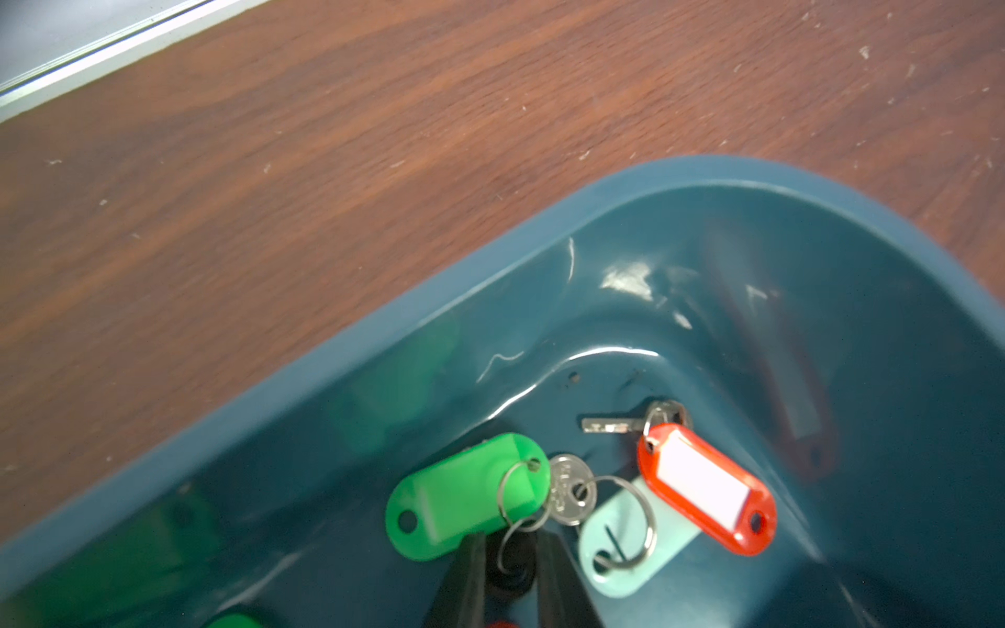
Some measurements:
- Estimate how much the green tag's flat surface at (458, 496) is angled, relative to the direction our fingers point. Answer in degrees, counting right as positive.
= 3
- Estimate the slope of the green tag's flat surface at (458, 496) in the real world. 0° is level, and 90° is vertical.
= 4°.
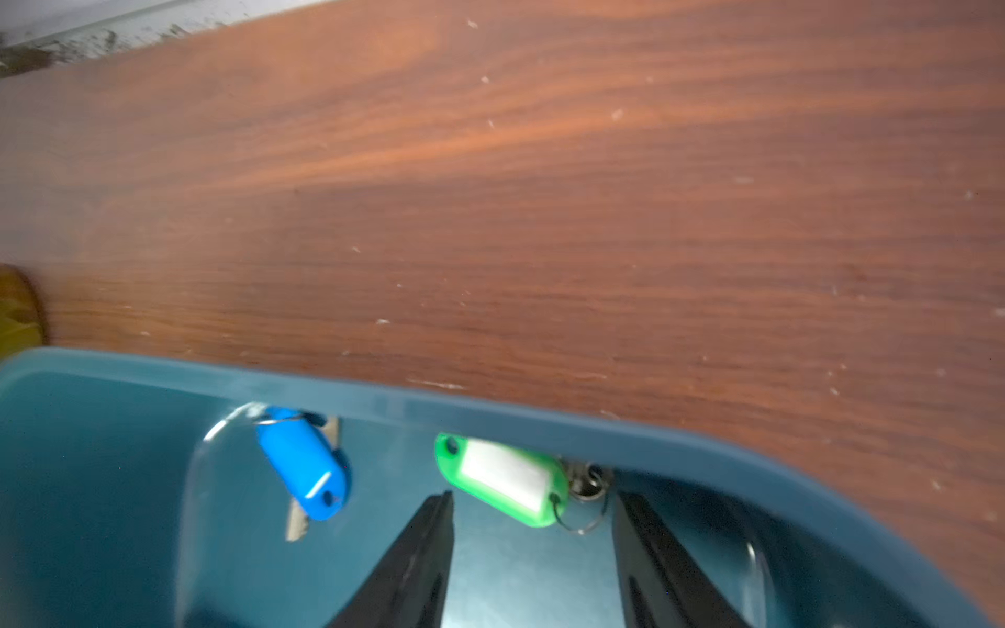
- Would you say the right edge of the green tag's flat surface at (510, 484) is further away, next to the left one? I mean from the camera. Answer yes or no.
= No.
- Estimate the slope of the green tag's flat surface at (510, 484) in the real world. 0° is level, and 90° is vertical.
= 4°.
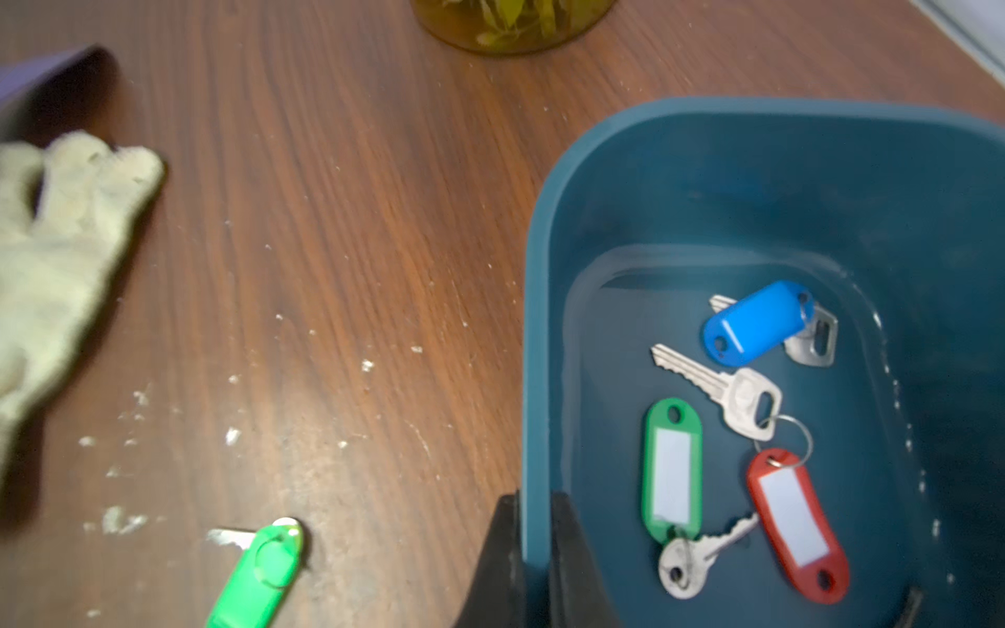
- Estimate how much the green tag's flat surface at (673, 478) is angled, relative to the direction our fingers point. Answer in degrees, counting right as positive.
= -4
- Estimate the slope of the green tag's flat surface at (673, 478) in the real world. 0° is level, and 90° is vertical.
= 3°.
